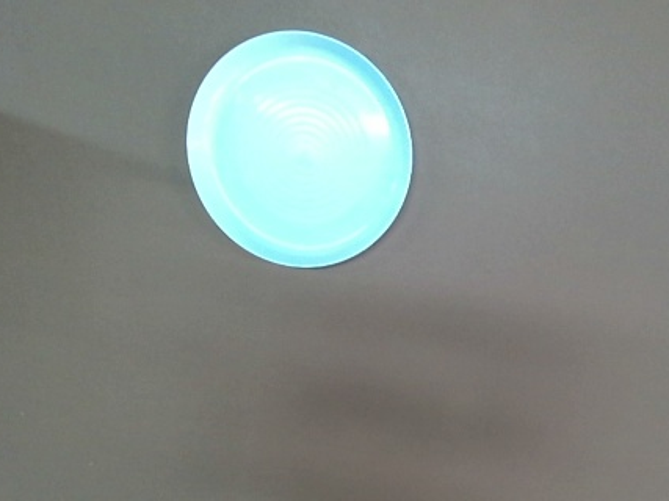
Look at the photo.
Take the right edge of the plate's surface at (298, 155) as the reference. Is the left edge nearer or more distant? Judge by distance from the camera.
More distant.
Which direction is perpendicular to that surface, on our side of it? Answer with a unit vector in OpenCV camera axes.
x=-0.12, y=0.10, z=-0.99
